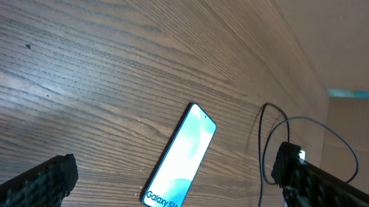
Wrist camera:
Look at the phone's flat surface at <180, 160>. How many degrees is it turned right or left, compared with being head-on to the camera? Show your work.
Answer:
Normal (right, down, forward): [0.69, 0.05, -0.72]
Result: Right by 44°.
